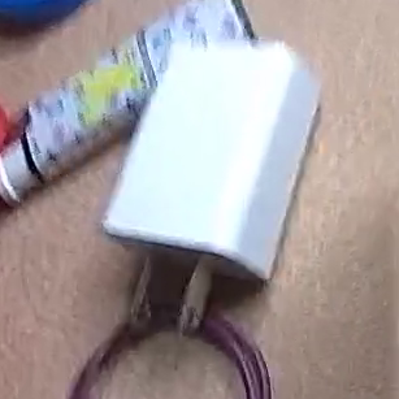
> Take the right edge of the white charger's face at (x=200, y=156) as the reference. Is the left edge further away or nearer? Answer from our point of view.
Further away.
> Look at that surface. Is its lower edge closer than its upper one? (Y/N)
Y
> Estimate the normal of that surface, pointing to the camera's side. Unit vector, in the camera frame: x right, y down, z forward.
[-0.50, -0.39, -0.78]
